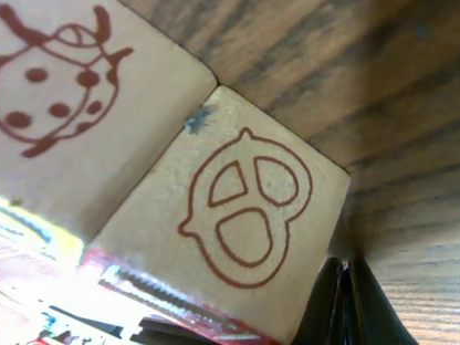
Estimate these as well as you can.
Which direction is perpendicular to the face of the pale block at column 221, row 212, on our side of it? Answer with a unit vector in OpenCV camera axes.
[0.35, -0.27, -0.90]
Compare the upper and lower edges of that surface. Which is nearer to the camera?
the lower edge
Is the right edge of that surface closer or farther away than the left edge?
farther away
